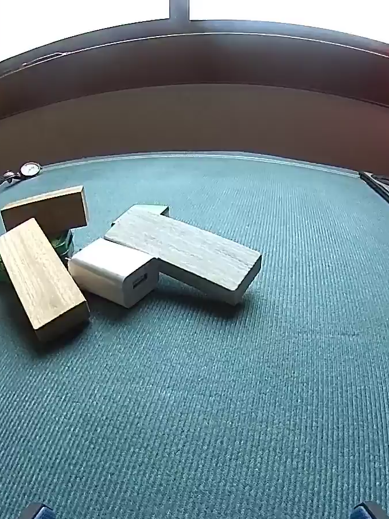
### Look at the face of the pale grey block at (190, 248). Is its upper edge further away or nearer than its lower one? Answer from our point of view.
further away

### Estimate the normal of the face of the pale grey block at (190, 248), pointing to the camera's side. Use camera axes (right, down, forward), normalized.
[-0.09, -0.64, -0.76]

